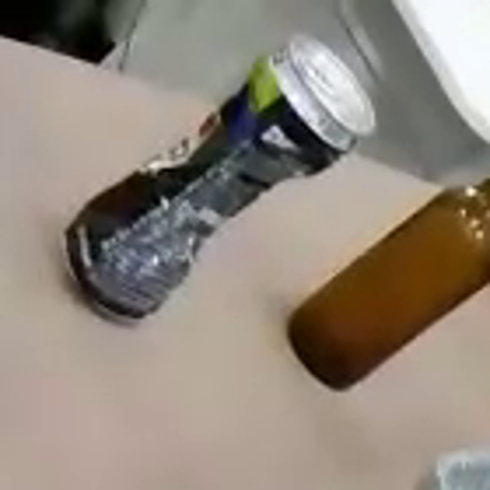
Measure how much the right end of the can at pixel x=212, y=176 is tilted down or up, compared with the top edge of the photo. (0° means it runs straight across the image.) 38 degrees up
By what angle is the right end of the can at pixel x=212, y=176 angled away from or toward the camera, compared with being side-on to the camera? 22 degrees toward the camera
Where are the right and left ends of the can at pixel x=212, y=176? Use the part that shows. x=352, y=72 and x=78, y=289
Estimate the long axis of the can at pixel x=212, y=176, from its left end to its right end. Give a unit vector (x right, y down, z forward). [0.74, -0.55, -0.38]
